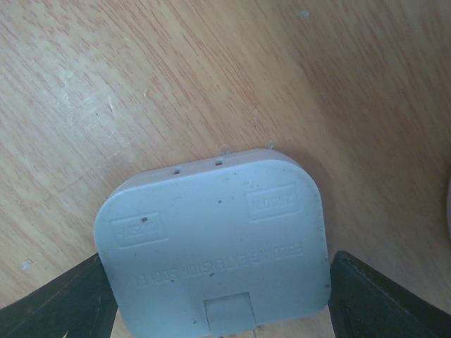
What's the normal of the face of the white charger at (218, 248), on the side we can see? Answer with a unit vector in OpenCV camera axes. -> x=0.02, y=0.23, z=-0.97
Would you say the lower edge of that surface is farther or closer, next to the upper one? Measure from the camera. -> Farther.
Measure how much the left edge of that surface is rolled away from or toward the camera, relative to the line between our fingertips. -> 1° toward the camera.
